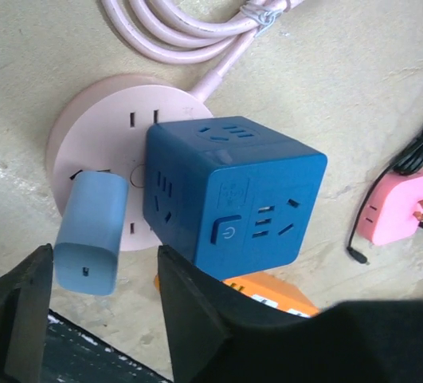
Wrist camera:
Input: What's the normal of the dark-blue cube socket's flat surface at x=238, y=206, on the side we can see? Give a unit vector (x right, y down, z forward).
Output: [0.50, 0.44, -0.75]
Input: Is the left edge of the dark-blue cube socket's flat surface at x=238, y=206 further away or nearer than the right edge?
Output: nearer
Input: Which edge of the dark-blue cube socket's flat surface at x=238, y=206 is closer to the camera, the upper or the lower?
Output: the upper edge
